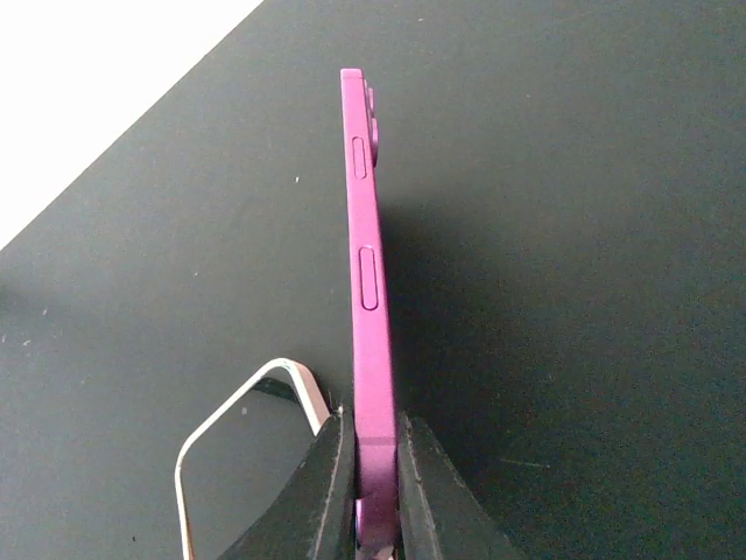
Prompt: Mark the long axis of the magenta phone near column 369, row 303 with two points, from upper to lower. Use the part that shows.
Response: column 356, row 68 and column 382, row 548

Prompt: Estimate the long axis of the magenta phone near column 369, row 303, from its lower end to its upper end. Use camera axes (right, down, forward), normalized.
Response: x=-0.05, y=-0.86, z=0.51

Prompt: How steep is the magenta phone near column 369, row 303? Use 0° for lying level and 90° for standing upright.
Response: 2°

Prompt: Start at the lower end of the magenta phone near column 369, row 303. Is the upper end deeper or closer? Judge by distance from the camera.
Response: deeper

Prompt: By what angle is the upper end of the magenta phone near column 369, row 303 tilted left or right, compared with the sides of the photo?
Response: left by 3°

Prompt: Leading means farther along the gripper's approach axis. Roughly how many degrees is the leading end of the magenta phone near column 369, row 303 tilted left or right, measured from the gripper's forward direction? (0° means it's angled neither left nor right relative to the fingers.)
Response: left by 4°

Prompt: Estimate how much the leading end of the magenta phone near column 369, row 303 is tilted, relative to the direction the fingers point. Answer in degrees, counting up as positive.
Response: 34

